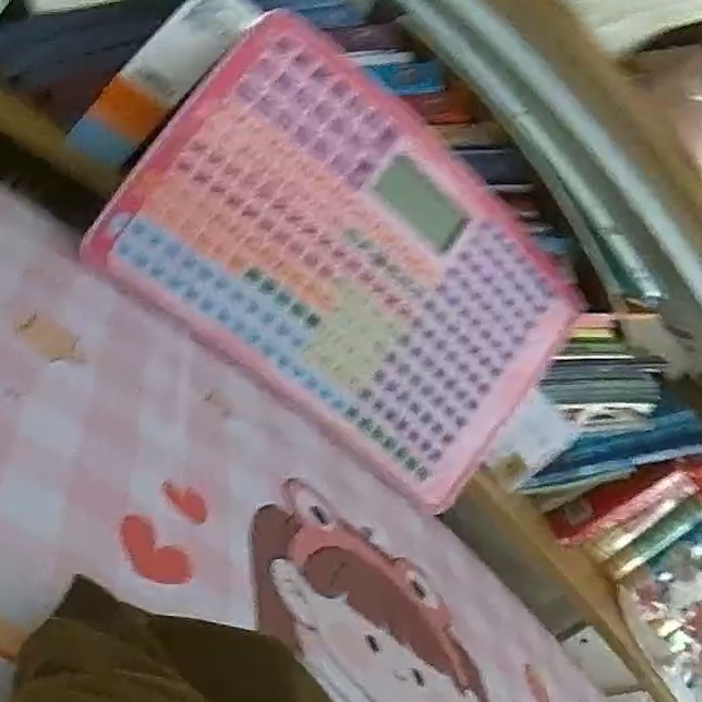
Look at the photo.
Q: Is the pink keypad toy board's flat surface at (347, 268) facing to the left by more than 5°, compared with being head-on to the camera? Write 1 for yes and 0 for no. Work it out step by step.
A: Normal (right, down, forward): x=0.46, y=0.11, z=-0.88
Result: 0
